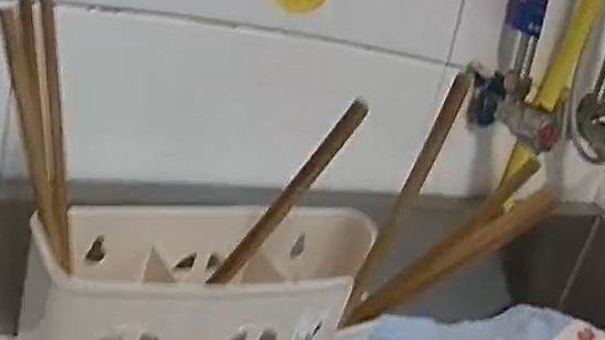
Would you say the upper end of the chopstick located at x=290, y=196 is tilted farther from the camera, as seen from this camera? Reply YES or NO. NO
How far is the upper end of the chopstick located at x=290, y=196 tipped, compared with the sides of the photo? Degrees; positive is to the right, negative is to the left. 40
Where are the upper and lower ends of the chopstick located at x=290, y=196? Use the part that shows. x=364, y=102 and x=211, y=287
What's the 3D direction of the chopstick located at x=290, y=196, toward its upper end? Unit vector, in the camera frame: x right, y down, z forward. x=0.64, y=-0.76, z=-0.11
